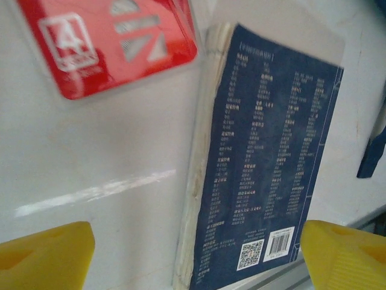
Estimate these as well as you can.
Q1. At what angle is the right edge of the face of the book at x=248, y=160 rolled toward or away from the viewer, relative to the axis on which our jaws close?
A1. away from the viewer by 31 deg

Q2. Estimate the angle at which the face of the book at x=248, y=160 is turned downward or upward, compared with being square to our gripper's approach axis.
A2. upward by 10 deg

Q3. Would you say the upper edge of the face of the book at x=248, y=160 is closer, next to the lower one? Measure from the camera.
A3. yes

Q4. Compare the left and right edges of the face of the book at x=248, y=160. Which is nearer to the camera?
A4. the left edge

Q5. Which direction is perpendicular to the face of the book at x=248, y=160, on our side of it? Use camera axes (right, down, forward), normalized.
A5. (0.50, 0.25, -0.83)

